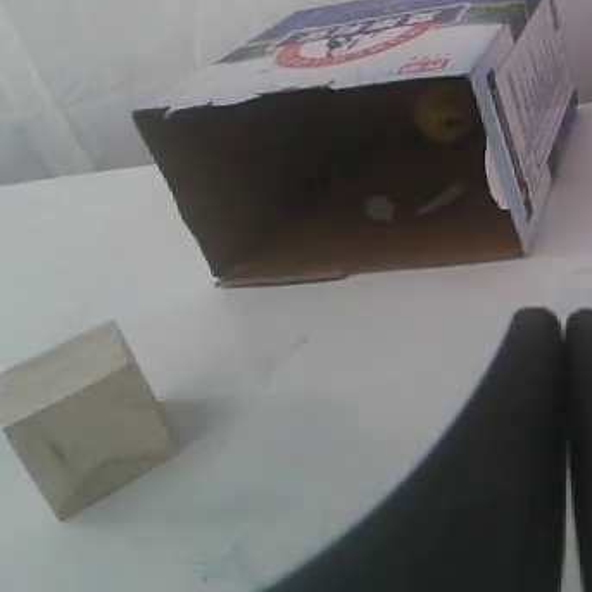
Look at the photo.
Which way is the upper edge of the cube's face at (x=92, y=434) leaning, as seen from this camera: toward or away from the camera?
toward
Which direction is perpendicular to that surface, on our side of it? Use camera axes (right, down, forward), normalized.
(0.37, 0.18, -0.91)
